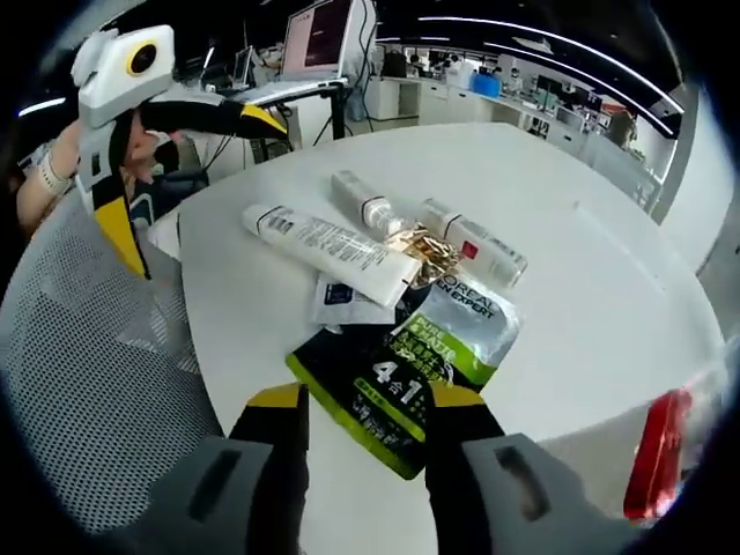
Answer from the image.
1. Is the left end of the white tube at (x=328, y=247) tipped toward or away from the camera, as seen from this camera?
away from the camera
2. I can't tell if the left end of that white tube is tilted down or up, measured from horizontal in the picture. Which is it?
up
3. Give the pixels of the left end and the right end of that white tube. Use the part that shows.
(x=245, y=209) and (x=411, y=287)
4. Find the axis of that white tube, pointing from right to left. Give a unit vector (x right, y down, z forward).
(-0.87, -0.43, 0.24)
